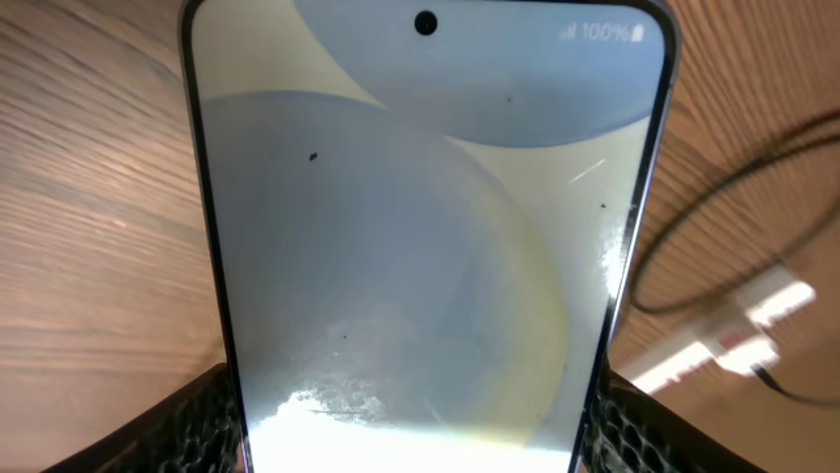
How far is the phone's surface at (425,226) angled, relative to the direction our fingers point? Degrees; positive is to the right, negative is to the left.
-1

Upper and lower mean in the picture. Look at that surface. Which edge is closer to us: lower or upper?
upper

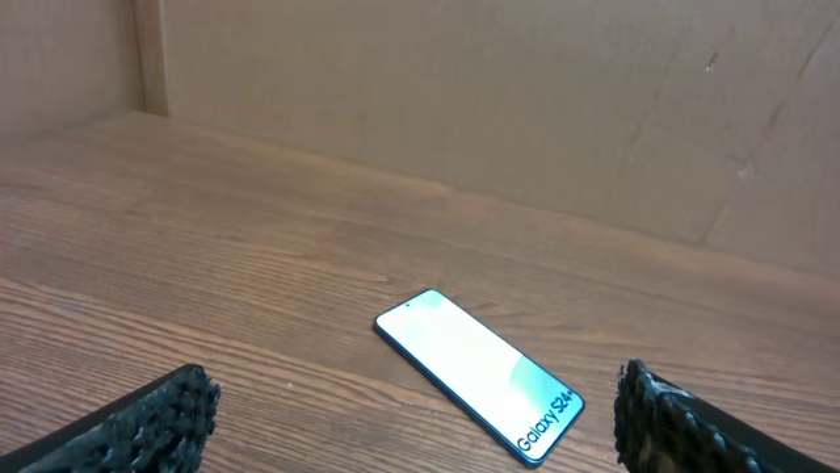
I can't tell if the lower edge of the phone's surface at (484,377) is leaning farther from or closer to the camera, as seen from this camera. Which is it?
closer

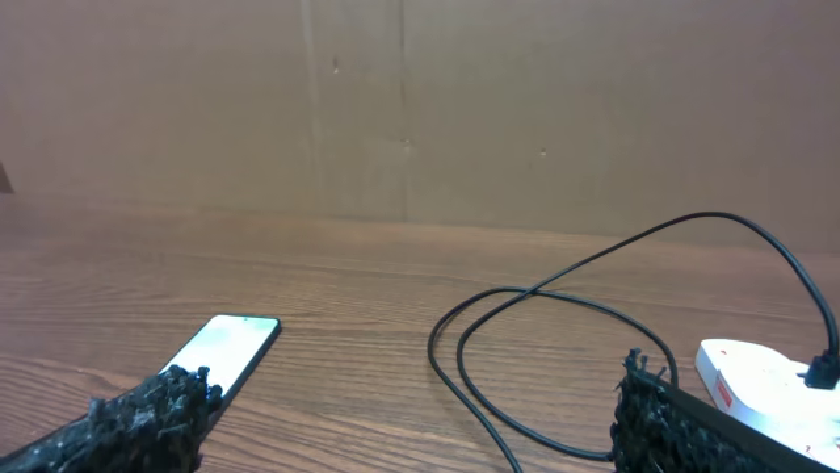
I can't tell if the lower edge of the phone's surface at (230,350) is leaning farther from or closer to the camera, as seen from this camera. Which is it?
closer

